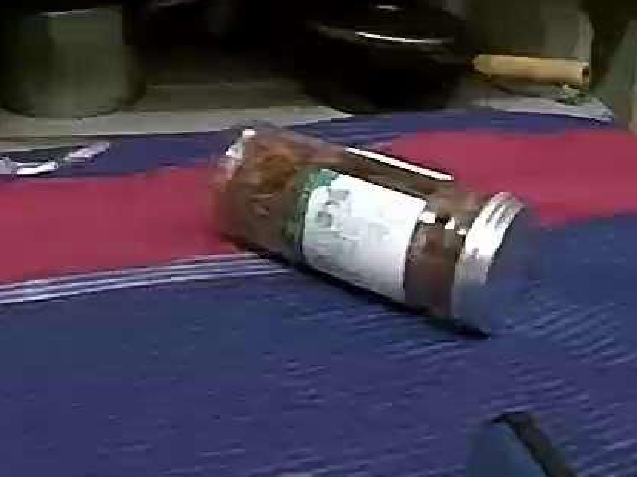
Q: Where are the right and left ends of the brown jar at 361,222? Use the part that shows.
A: 505,277 and 216,168
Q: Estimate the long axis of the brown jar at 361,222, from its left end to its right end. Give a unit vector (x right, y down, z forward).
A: (0.80, 0.32, -0.51)
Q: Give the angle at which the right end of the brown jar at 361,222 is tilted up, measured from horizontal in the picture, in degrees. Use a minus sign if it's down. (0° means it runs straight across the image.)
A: -21
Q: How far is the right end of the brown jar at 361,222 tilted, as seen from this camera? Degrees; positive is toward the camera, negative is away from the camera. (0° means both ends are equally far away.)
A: 29
